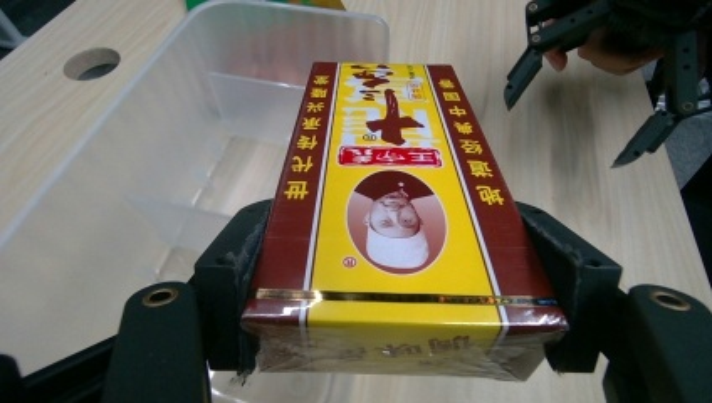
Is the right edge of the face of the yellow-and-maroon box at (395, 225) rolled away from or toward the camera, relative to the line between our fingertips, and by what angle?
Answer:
away by 1 degree
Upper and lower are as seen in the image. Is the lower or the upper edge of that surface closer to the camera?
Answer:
lower
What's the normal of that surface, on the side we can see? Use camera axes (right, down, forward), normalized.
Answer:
x=0.02, y=-0.72, z=-0.70
